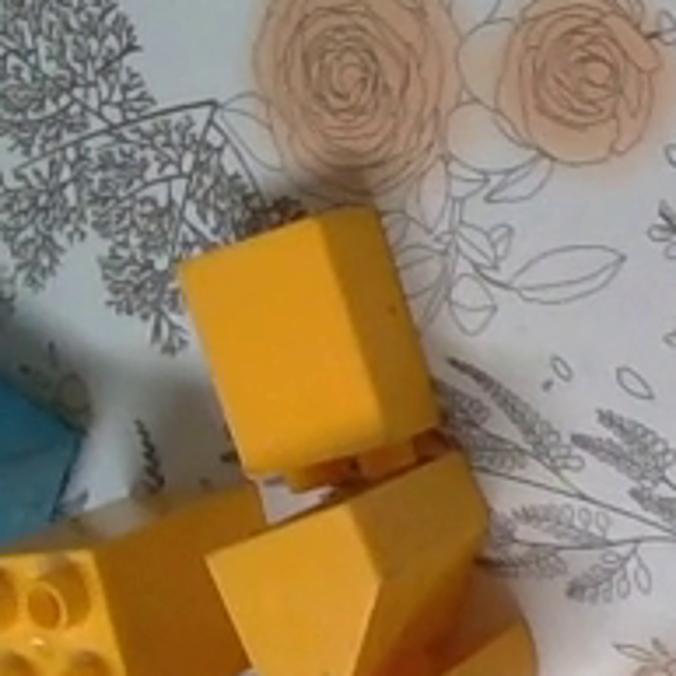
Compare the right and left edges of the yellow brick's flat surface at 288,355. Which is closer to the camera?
right
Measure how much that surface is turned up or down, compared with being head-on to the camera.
13° down
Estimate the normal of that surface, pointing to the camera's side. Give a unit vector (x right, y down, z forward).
x=-0.60, y=0.17, z=-0.78
